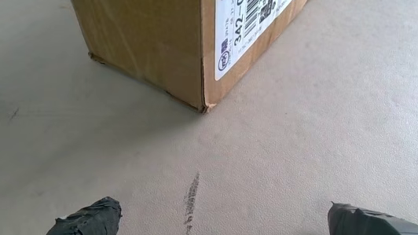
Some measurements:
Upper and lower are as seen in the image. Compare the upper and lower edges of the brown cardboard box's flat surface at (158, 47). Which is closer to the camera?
Upper.
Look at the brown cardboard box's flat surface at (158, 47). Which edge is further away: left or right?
Left.
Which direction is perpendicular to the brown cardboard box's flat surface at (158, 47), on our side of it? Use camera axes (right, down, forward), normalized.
x=-0.60, y=0.58, z=-0.56
